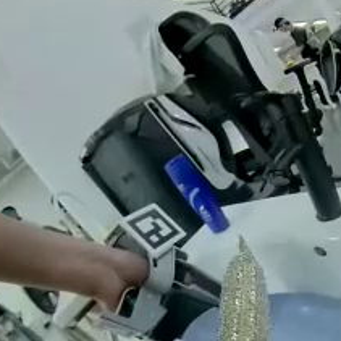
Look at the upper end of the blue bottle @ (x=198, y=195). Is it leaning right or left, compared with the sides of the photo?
left

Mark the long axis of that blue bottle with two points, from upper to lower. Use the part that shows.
(x=173, y=158) and (x=223, y=231)

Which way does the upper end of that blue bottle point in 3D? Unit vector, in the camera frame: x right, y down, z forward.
(-0.57, -0.82, -0.06)

